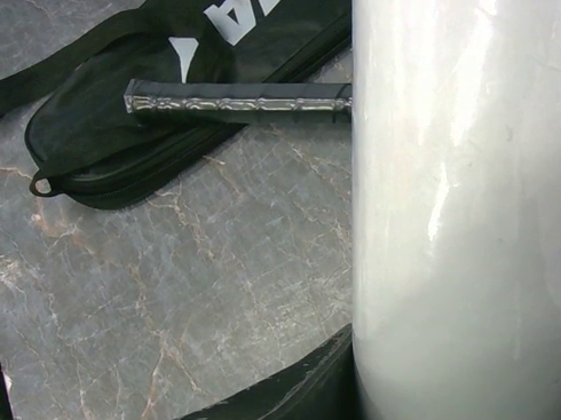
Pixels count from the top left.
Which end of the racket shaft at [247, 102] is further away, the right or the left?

Left.

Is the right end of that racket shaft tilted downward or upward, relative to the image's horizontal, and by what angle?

0 degrees.

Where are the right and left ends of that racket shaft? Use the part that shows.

[352, 102] and [125, 101]

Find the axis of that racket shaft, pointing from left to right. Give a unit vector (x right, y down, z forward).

x=0.91, y=-0.01, z=-0.42

